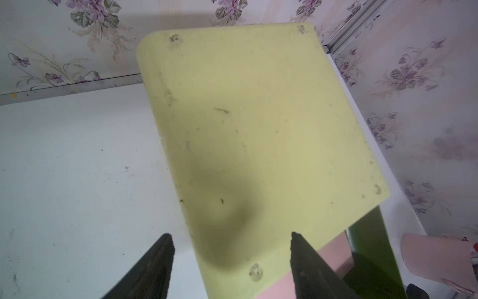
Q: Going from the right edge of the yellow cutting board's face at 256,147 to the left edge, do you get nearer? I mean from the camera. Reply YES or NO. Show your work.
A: Normal (right, down, forward): [0.29, -0.26, -0.92]
Result: YES
